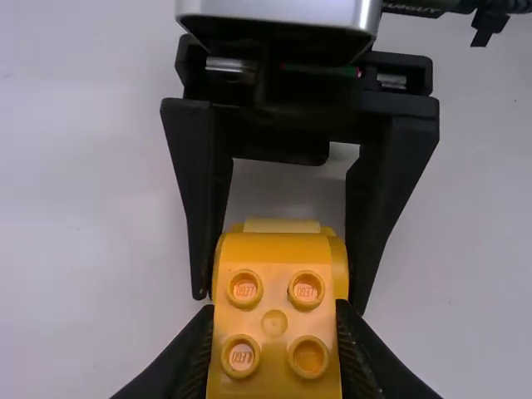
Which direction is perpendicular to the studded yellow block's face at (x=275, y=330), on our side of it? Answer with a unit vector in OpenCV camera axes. (-0.02, -0.46, -0.89)
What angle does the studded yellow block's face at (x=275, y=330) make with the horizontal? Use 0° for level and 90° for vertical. 5°.
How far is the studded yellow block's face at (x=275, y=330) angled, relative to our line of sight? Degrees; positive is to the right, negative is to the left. 0
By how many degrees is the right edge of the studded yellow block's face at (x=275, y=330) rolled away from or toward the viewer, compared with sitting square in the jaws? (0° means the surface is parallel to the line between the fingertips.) 0°.
